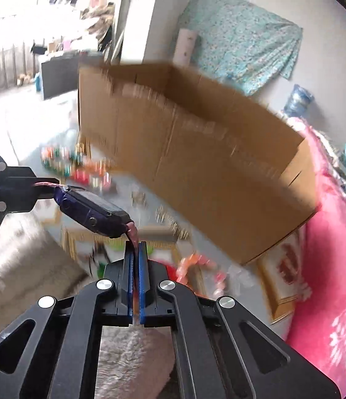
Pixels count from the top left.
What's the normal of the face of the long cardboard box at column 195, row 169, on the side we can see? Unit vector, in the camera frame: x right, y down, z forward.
[-0.60, 0.50, -0.62]
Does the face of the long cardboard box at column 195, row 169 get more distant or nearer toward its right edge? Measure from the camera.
Nearer.
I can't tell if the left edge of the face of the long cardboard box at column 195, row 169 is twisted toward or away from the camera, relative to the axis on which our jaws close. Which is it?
Away.
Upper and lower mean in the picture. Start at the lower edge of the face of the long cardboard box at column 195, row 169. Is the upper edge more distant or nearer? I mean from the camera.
Nearer.
